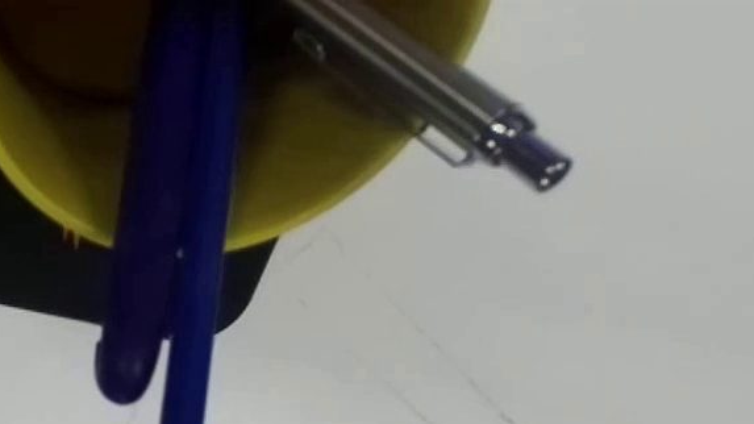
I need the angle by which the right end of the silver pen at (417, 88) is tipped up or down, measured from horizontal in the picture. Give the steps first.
Ends: right (570, 168); left (275, 13)
Result: 28 degrees down.

